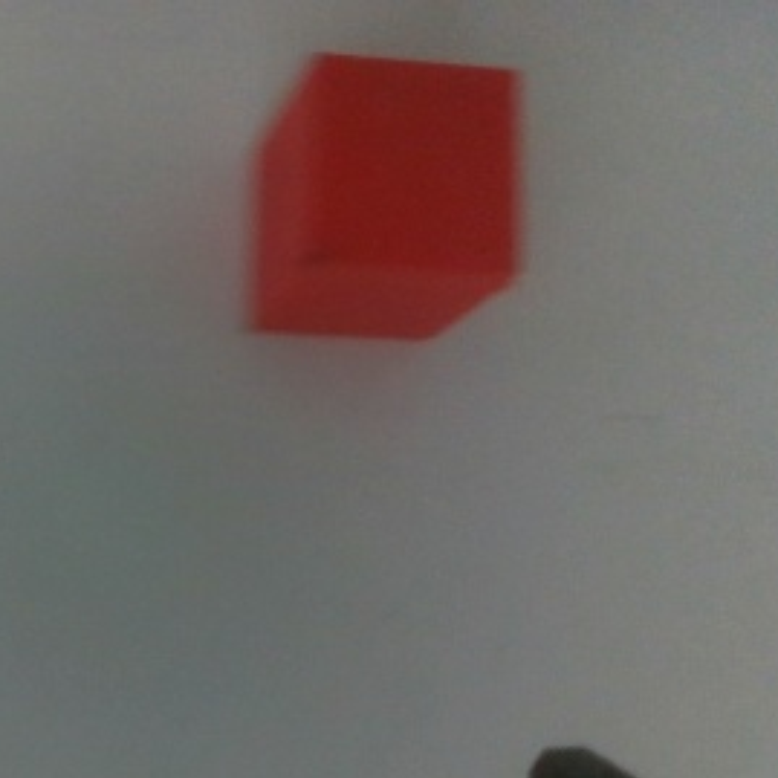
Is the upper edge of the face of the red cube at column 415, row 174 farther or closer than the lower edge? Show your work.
Normal (right, down, forward): [0.33, -0.08, -0.94]
Result: farther
